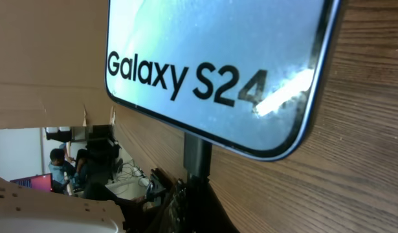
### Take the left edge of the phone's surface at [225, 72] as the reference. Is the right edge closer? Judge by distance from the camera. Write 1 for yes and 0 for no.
1

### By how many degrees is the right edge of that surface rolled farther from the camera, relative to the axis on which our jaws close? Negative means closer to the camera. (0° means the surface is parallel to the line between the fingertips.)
-38

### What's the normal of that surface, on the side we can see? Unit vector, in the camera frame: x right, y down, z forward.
(-0.62, 0.06, -0.78)

